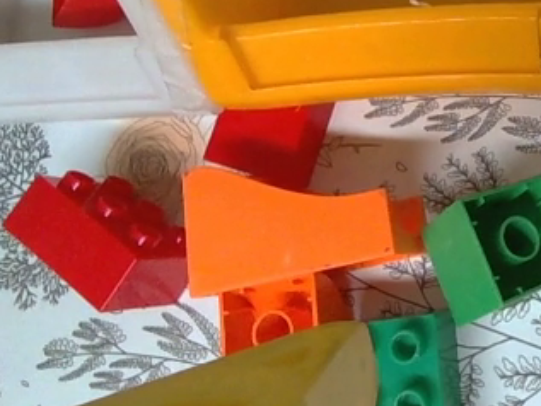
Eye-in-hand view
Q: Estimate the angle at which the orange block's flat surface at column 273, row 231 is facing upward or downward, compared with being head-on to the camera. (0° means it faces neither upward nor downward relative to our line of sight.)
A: 3° up
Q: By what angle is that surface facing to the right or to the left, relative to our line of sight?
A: 32° left
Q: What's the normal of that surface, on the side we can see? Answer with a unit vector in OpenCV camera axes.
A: (-0.53, -0.09, -0.85)
